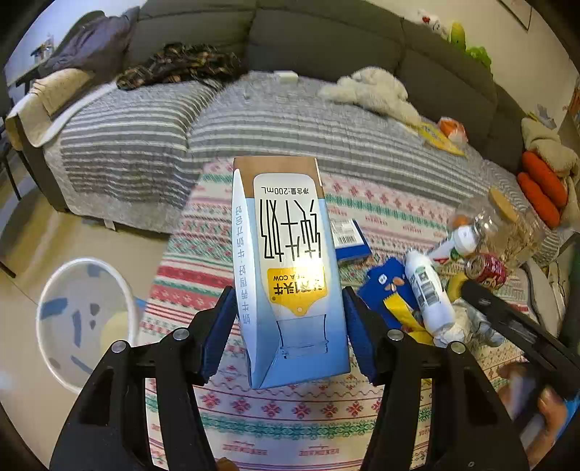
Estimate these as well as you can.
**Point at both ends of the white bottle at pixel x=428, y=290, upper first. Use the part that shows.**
x=411, y=249 and x=443, y=333

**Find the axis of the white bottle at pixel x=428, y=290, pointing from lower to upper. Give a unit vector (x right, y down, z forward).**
(0.00, -0.69, 0.72)

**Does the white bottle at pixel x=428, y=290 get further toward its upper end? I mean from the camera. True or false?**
true

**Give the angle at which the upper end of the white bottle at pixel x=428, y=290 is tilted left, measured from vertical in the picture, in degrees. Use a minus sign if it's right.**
21

